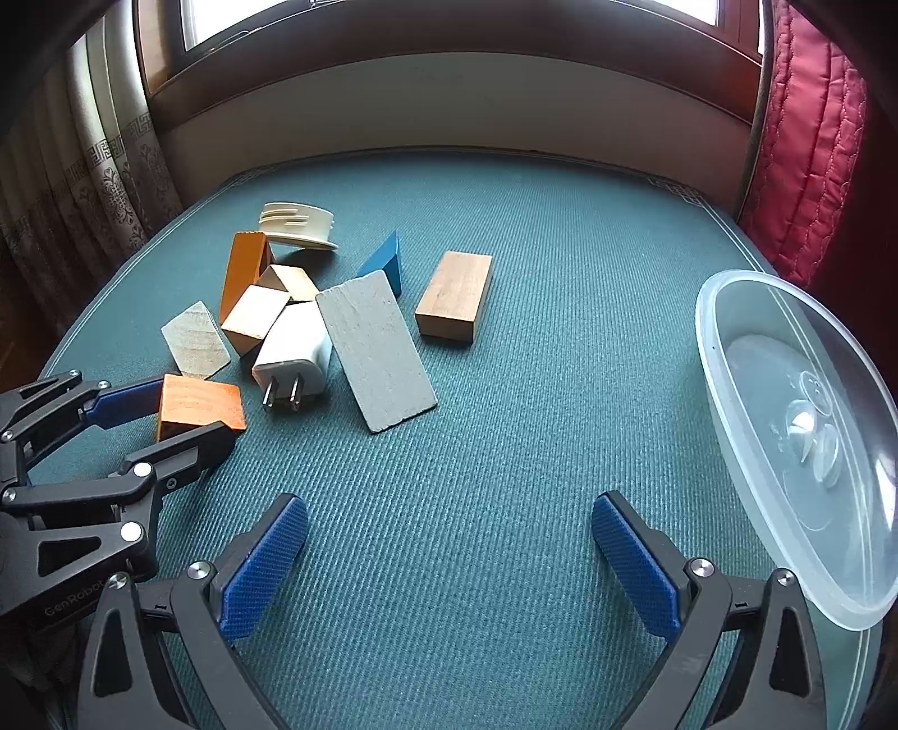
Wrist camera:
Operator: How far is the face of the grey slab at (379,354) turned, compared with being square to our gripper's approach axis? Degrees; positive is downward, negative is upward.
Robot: -11
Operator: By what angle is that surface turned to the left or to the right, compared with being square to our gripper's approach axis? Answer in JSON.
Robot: {"direction": "right", "degrees": 17}
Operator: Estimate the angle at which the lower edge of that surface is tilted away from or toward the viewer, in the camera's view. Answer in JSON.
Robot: {"direction": "toward", "degrees": 3}
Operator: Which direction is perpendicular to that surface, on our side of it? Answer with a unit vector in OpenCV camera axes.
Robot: x=0.28, y=-0.02, z=-0.96
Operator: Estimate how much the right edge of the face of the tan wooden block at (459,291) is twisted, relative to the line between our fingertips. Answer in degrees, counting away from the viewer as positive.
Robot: -2
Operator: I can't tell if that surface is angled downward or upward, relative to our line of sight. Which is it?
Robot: up
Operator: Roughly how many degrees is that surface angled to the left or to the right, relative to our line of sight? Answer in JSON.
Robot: {"direction": "left", "degrees": 1}
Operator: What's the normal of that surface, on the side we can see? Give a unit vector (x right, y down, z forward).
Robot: x=-0.03, y=-0.65, z=-0.76
